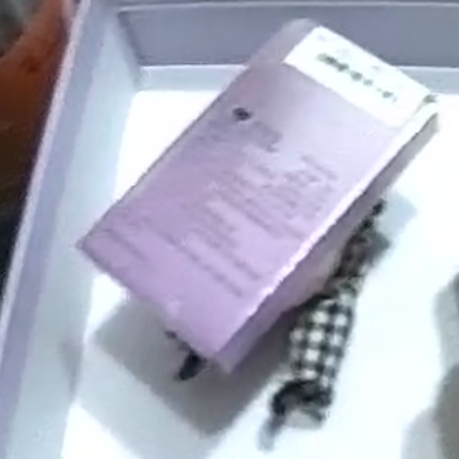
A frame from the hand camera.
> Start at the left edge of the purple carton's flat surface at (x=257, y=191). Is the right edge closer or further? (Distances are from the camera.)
Closer.
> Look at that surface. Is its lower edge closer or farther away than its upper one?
Closer.
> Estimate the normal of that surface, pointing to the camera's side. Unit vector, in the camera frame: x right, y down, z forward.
[-0.20, -0.41, -0.89]
